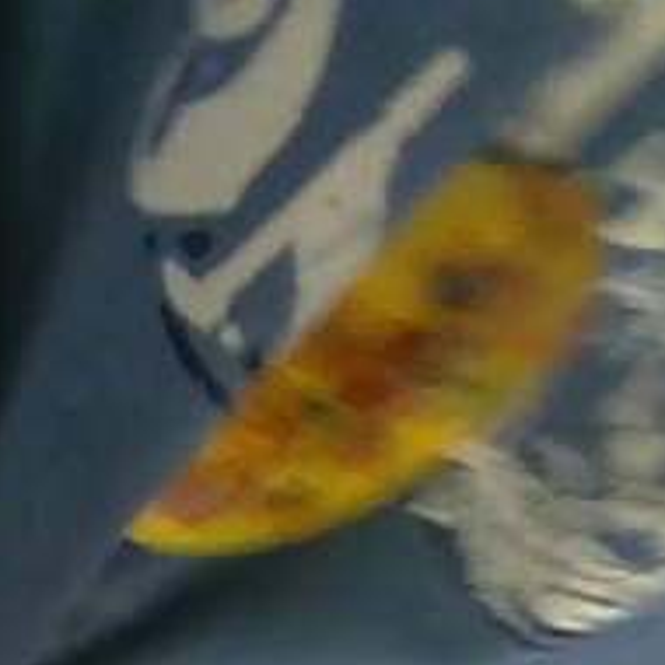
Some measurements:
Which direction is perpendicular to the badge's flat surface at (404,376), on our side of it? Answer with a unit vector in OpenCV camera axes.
(0.22, 0.68, -0.70)
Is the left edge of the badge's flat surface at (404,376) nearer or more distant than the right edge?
nearer
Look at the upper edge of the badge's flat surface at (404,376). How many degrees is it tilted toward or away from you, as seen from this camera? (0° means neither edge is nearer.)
47 degrees toward me
